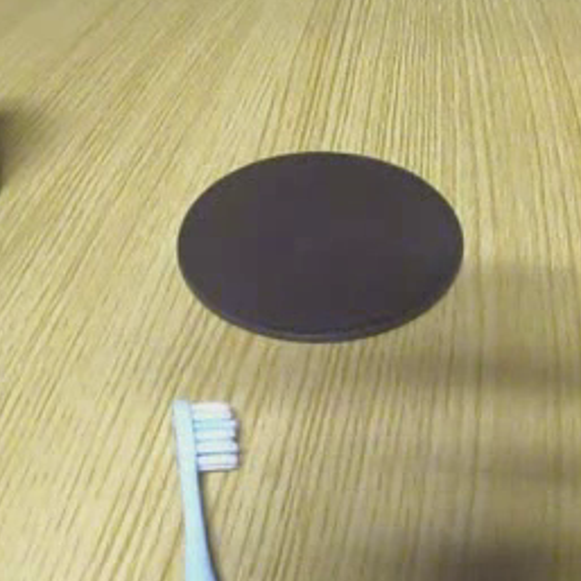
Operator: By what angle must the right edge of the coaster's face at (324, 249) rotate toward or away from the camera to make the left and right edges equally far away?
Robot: turn it away from the camera by 1°
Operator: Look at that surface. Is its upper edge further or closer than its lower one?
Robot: further
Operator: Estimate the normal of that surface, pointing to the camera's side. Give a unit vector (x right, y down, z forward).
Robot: x=-0.04, y=-0.67, z=-0.74
